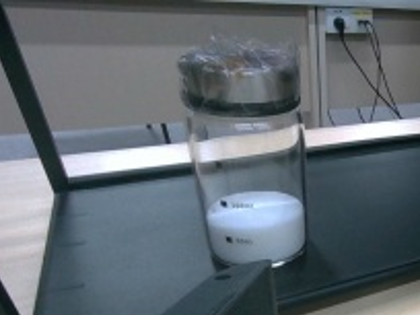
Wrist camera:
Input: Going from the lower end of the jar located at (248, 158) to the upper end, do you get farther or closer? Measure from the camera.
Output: closer
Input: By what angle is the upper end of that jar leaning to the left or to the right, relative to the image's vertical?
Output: left by 6 degrees
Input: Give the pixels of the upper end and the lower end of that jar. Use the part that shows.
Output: (236, 38) and (260, 266)
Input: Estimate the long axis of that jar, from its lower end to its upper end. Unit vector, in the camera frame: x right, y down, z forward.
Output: x=-0.09, y=-0.94, z=-0.32
